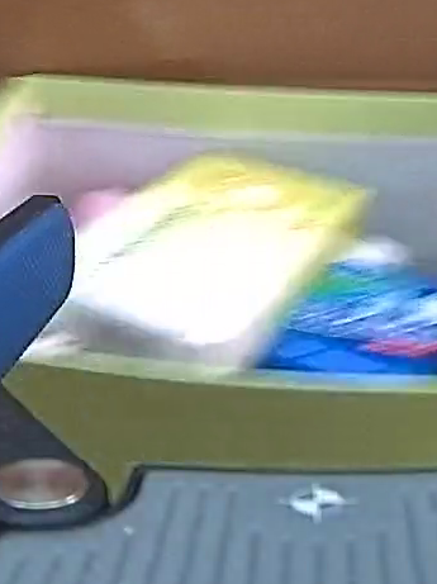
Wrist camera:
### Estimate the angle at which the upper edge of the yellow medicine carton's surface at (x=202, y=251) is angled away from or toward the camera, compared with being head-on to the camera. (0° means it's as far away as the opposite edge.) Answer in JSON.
{"direction": "away", "degrees": 59}

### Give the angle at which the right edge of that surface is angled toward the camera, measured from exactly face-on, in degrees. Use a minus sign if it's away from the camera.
-7

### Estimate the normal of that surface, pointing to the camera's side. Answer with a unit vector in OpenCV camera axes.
x=0.07, y=-0.84, z=-0.55

